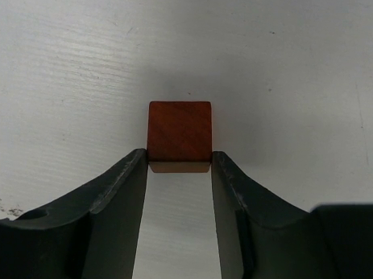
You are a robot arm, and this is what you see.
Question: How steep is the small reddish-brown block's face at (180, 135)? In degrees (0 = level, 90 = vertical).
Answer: 38 degrees

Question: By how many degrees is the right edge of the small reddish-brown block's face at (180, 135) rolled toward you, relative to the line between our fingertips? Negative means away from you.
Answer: -4

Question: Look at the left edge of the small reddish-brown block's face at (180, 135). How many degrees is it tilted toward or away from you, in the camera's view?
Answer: toward by 2 degrees

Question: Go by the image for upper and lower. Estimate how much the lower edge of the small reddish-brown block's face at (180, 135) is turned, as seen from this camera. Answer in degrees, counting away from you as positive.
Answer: -10

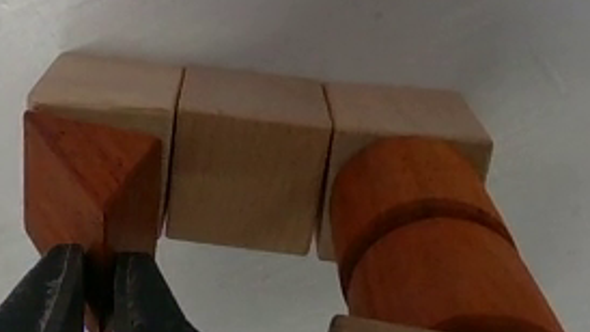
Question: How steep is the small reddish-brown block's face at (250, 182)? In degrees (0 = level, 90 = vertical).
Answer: 1 degree

